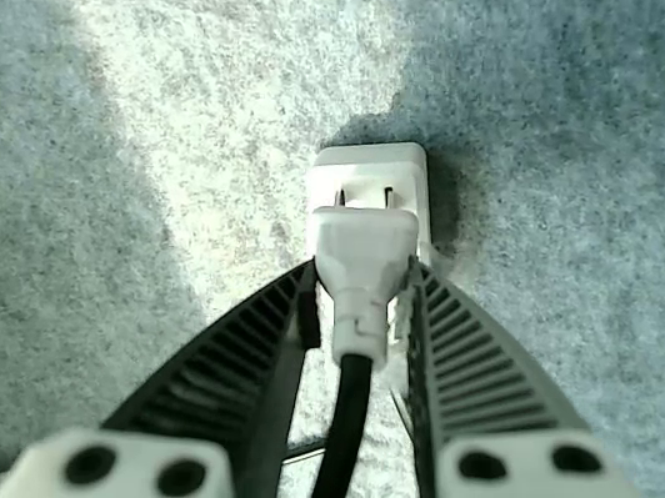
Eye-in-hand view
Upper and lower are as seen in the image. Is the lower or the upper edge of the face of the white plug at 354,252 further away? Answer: the upper edge
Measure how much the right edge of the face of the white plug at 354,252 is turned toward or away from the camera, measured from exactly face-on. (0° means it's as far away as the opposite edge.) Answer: 7 deg toward the camera
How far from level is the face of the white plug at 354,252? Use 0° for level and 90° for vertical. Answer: 39 deg
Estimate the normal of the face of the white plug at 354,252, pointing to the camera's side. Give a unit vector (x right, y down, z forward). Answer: [-0.16, -0.22, -0.96]
